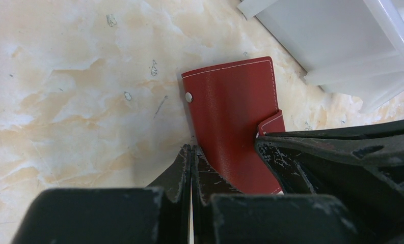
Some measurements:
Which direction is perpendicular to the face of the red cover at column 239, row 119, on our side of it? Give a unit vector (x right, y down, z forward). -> x=0.46, y=0.01, z=-0.89
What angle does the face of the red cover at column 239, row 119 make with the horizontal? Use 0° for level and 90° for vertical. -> 2°
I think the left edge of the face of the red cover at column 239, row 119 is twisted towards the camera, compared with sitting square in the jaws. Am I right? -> yes
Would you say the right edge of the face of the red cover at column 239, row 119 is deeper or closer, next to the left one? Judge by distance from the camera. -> deeper
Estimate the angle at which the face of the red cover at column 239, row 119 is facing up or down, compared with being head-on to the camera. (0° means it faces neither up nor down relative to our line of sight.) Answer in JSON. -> {"direction": "none", "degrees": 0}
